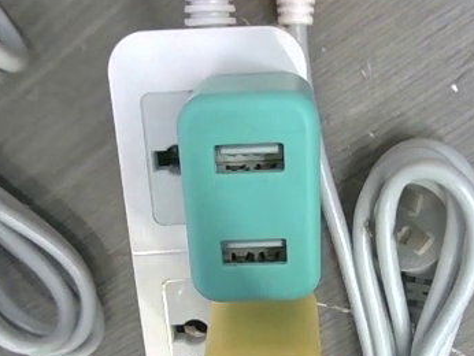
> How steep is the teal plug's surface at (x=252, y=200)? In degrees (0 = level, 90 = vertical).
2 degrees
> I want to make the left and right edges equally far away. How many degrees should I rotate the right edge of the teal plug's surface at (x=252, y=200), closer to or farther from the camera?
turn it 1 degree farther from the camera
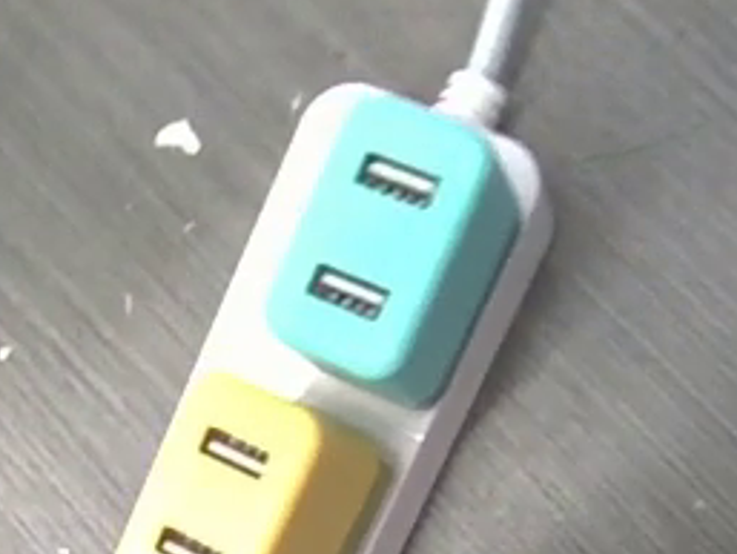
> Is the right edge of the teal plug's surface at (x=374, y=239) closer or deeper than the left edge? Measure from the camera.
closer
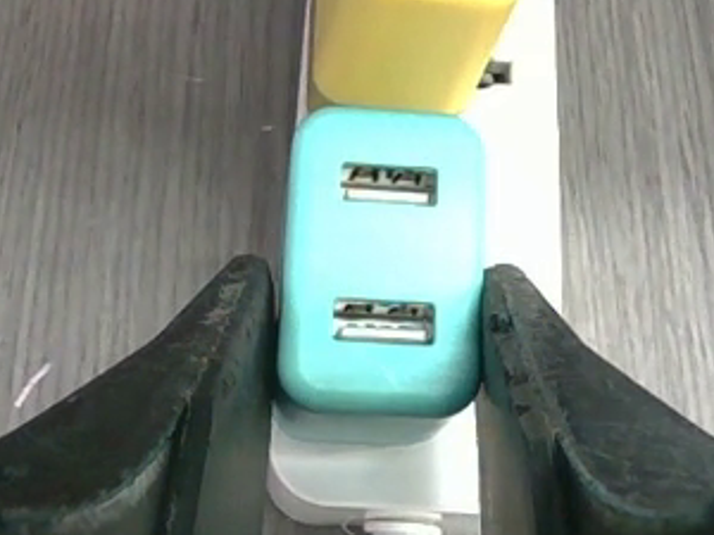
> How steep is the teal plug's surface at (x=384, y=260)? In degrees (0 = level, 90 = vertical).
7 degrees
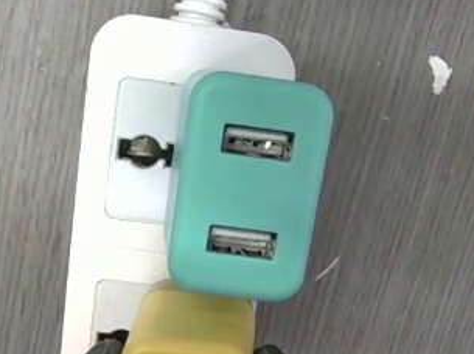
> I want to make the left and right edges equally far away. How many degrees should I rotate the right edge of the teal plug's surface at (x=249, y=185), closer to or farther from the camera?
turn it 5 degrees closer to the camera
